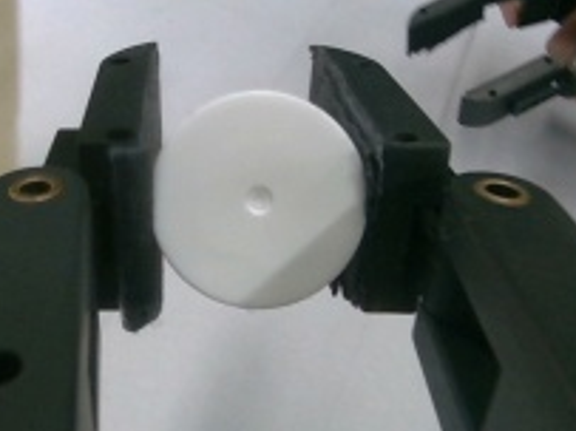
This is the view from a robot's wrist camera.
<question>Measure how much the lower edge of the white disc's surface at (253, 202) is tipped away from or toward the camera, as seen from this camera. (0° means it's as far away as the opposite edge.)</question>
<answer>3 degrees away.</answer>
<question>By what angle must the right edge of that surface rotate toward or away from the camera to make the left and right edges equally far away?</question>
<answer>Turn it 5 degrees toward the camera.</answer>
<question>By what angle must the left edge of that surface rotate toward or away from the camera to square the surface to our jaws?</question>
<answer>Turn it 1 degree toward the camera.</answer>
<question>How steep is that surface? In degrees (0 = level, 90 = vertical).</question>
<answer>41 degrees.</answer>
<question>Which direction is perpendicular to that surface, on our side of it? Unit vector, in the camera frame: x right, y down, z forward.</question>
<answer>(0.14, 0.07, -0.99)</answer>
